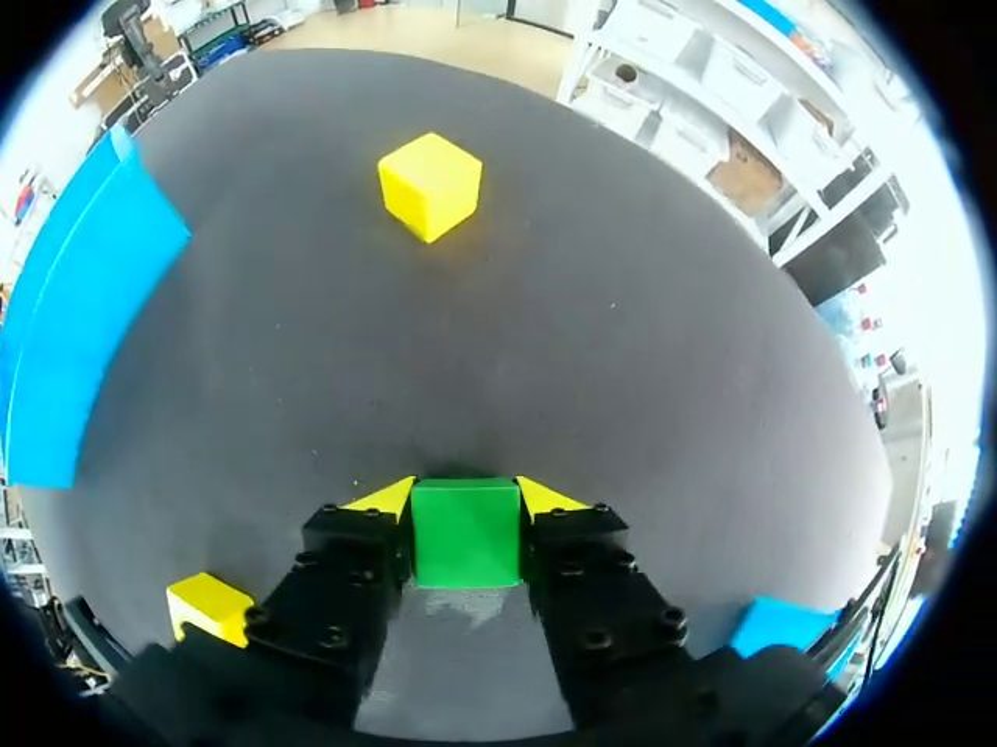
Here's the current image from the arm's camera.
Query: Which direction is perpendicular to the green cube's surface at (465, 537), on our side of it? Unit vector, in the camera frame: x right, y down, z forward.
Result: [0.14, -0.16, -0.98]
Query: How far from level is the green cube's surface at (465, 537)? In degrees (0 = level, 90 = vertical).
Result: 3°
